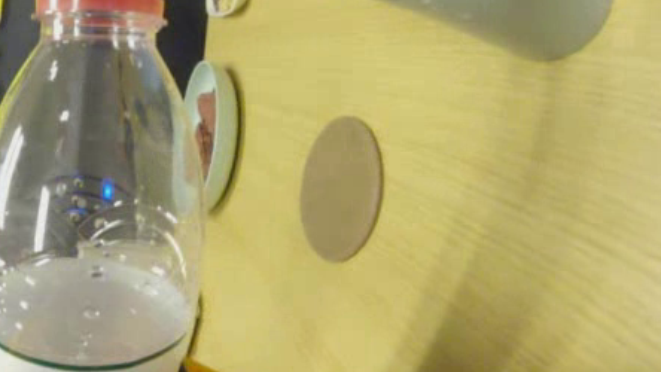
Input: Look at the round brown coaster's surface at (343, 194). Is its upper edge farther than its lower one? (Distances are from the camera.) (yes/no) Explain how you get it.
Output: Normal (right, down, forward): [-0.85, -0.13, -0.50]
Result: Yes.
